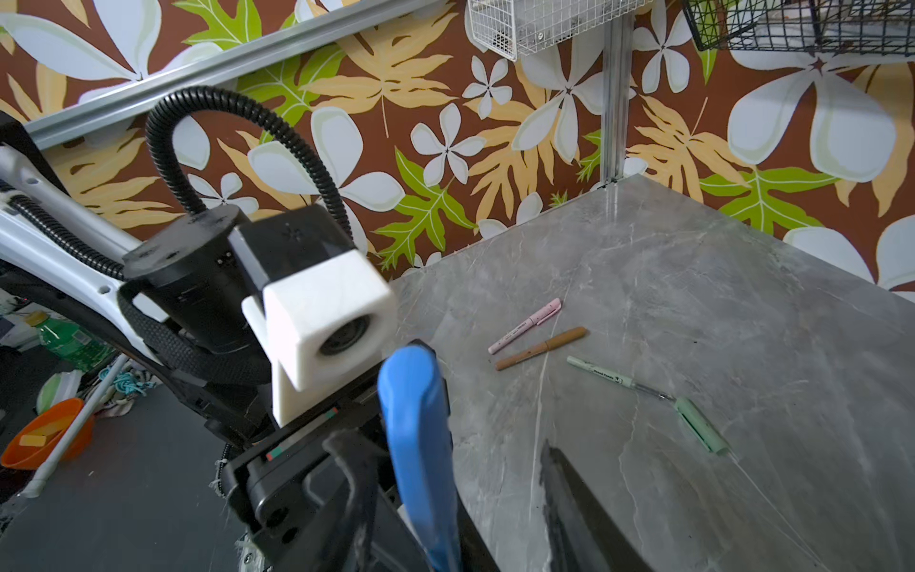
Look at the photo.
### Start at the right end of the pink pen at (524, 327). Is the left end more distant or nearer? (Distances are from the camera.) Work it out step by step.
Ends: left (488, 351); right (561, 301)
Axis, right to left (right, down, forward): x=-0.85, y=0.50, z=-0.18
Result: Nearer

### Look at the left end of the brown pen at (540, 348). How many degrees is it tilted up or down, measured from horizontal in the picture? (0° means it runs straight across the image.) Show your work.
Ends: left (495, 367); right (587, 329)
Result: Down by 23°

